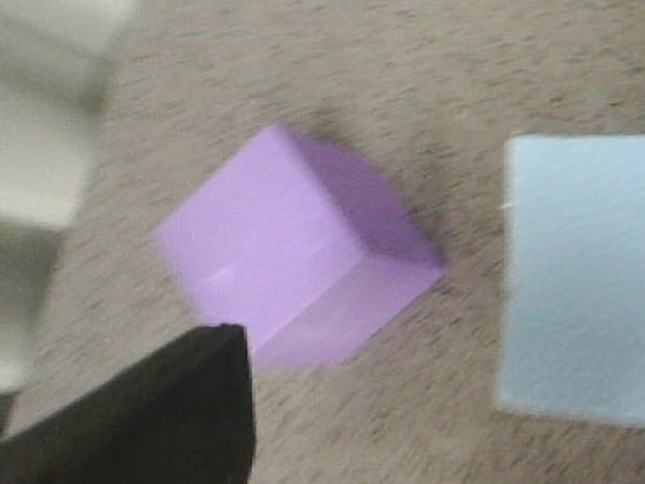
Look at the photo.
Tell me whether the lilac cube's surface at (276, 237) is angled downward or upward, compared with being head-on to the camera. Upward
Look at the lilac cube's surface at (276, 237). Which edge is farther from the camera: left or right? The left edge
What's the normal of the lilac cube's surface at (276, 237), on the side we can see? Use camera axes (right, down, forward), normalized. [-0.54, -0.11, -0.84]
